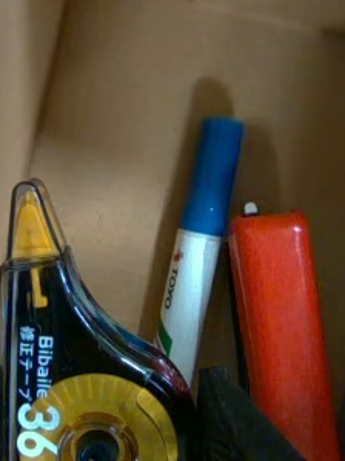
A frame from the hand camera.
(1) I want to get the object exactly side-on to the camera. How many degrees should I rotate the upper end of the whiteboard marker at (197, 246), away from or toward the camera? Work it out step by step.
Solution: Ends: upper (227, 117); lower (166, 375)
Axis, lower to upper (right, down, forward): [0.23, -0.97, -0.01]
Result: turn it 2° away from the camera
